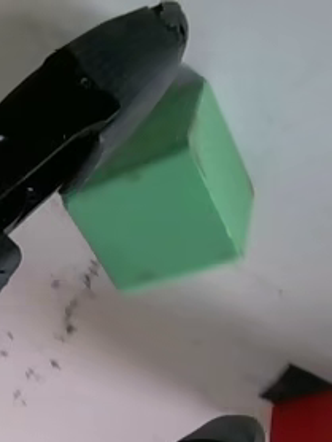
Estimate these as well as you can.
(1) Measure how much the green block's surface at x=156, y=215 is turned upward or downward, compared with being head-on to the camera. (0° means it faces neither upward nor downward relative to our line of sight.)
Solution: 32° downward.
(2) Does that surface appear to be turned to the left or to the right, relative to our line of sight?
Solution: To the left.
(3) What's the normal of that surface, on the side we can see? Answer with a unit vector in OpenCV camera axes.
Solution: (-0.14, 0.53, -0.83)
